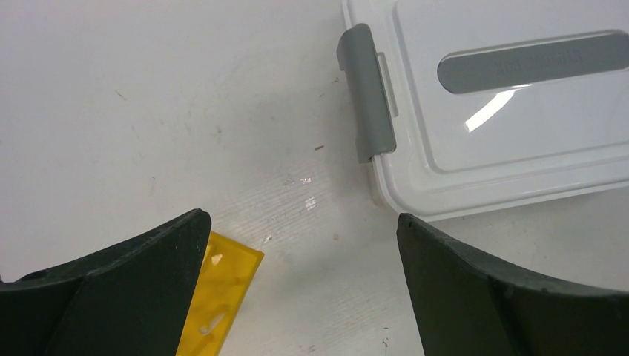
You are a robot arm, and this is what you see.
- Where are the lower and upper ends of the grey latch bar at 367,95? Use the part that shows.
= 381,159 and 352,25
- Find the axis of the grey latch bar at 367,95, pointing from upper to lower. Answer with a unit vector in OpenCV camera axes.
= [0.17, 0.97, -0.17]
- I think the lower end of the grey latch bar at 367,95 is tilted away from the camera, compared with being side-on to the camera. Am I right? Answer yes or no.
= No
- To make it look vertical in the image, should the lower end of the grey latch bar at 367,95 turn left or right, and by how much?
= Turn it left by 12°
